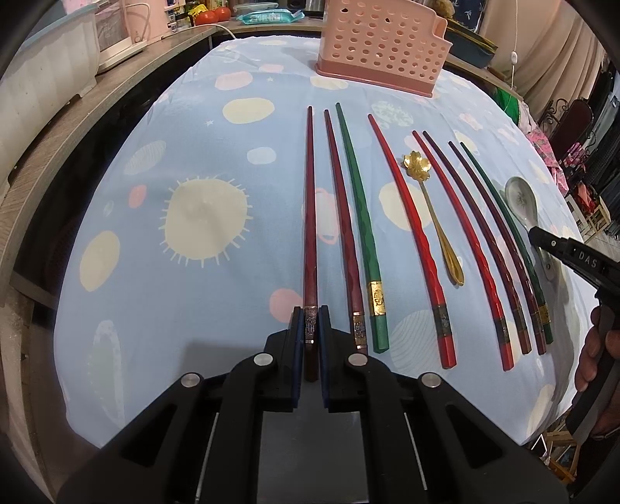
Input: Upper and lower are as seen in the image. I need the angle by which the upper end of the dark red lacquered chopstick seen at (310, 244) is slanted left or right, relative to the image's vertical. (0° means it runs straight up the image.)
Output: left by 1 deg
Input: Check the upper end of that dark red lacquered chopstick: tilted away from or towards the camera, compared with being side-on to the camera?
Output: away
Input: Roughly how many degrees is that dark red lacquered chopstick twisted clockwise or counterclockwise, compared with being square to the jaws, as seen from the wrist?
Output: counterclockwise by 1 deg
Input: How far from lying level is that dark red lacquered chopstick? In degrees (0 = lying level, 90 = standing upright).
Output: 1 deg
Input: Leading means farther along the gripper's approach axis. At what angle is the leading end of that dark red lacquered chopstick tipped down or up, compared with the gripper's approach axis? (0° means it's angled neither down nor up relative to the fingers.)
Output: up by 47 deg
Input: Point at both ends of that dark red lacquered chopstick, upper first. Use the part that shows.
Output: (309, 106) and (311, 382)
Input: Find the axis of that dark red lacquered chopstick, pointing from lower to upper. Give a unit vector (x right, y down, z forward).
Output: [-0.01, -0.89, 0.46]
